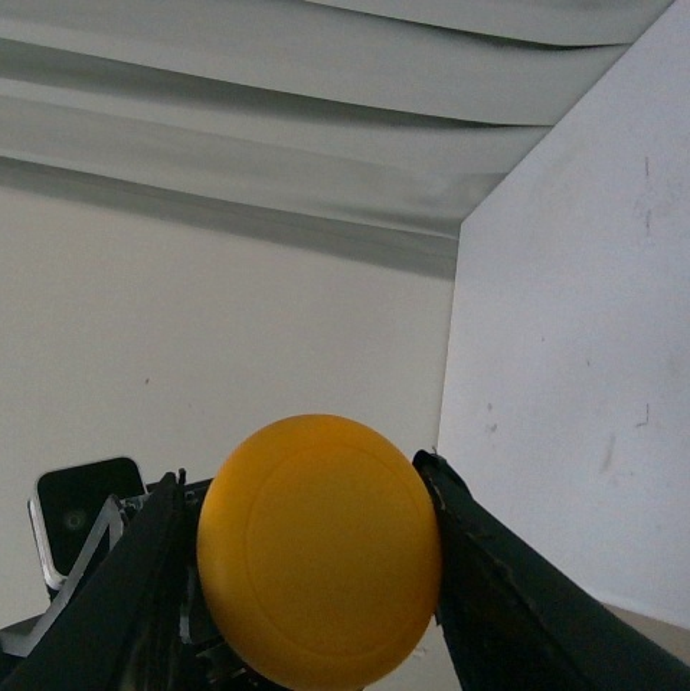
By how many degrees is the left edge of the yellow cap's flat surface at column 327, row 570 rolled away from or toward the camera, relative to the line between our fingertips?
Toward by 4°.
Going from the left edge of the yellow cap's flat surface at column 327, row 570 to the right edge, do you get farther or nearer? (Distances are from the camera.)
Farther.
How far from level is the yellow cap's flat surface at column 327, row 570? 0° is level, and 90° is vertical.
89°.
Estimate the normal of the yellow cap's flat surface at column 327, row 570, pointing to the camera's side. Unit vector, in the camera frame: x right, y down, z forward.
[0.27, -0.28, -0.92]
